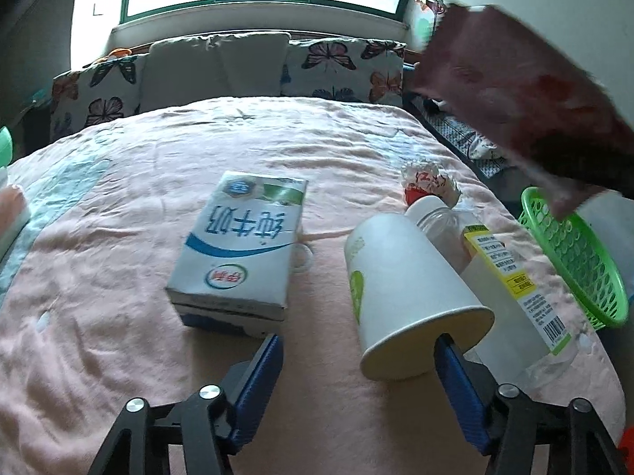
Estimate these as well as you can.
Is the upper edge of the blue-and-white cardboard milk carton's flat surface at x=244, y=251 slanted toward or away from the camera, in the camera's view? away
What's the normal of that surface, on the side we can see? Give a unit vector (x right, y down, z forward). [0.11, -0.71, -0.70]
